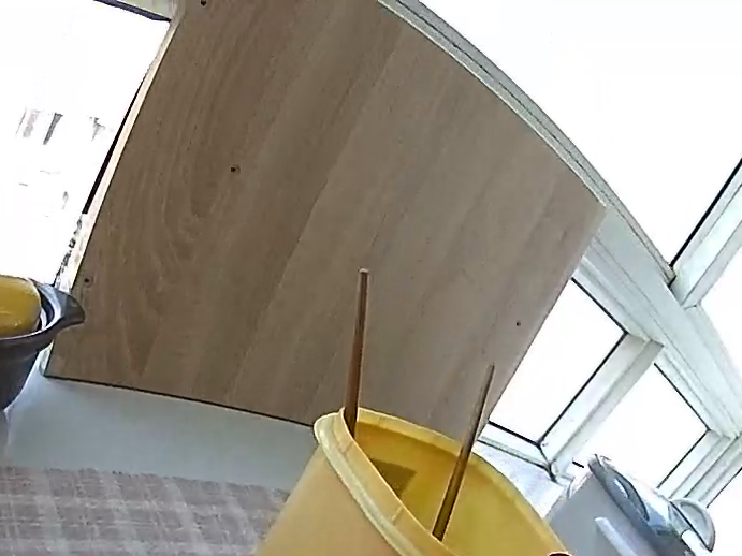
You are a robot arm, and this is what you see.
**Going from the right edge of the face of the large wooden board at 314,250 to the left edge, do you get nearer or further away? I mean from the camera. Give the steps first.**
Normal (right, down, forward): (0.60, 0.32, -0.73)
Result: nearer

